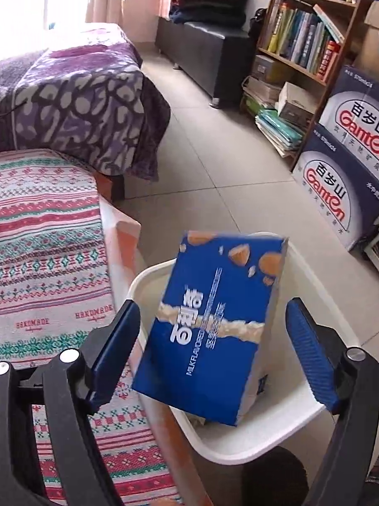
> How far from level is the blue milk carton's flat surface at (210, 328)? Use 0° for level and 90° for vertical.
31 degrees
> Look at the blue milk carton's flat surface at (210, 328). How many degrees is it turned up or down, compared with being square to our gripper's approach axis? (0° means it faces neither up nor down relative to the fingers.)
Up by 41 degrees
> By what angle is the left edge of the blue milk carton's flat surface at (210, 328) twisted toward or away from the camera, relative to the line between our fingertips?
Away by 20 degrees
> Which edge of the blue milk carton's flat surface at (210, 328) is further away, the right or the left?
Left
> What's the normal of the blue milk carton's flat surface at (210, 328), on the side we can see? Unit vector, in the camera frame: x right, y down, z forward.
(-0.40, -0.36, -0.84)
